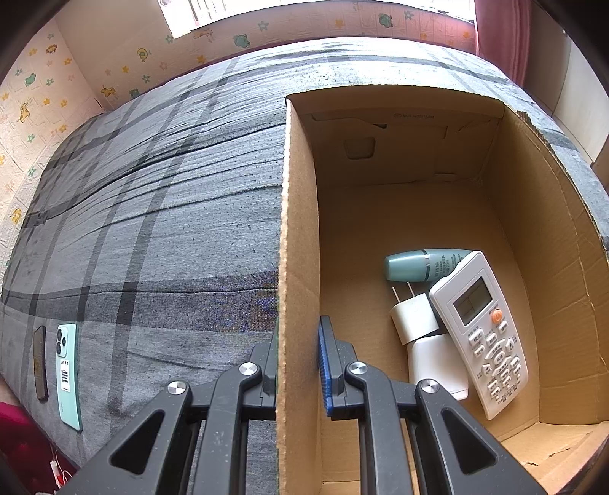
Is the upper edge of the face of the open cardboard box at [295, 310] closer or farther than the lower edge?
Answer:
Farther
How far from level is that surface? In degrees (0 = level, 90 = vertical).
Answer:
75 degrees
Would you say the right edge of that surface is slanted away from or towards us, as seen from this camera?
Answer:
Away from us
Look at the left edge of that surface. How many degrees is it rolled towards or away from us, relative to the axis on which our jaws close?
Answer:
67 degrees towards us
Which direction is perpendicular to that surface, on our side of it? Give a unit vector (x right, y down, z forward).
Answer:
(0.93, -0.19, -0.31)
